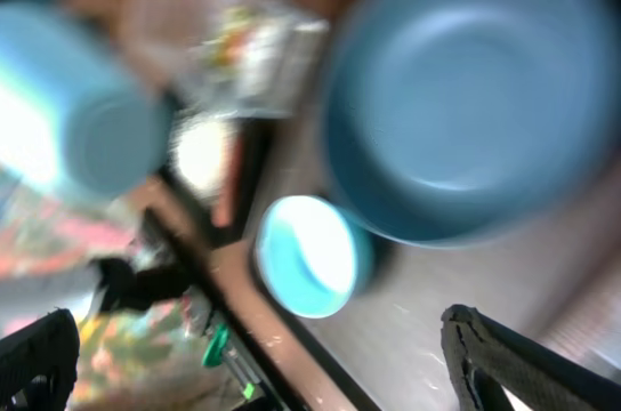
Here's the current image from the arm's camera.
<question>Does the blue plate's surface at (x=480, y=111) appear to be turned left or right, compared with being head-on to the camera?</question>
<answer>Left</answer>
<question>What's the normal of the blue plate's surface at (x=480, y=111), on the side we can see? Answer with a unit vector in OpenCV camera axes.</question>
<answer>[-0.68, 0.05, -0.73]</answer>
